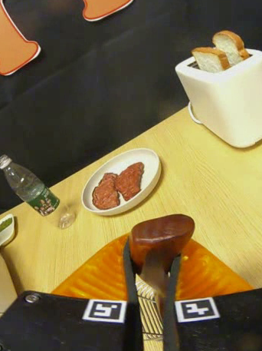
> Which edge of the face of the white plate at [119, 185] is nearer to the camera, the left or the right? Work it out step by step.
Normal (right, down, forward): (-0.52, -0.63, -0.57)
Result: right
